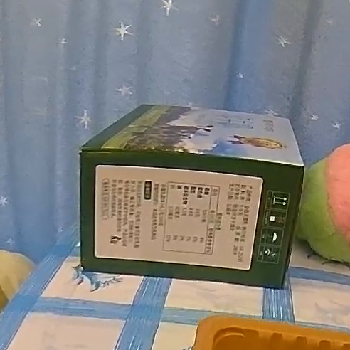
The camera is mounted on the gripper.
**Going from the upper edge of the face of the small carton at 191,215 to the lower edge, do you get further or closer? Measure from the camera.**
further

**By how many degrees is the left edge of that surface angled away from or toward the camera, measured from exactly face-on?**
away by 6°

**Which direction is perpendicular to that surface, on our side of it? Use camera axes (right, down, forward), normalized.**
[-0.13, 0.24, -0.96]

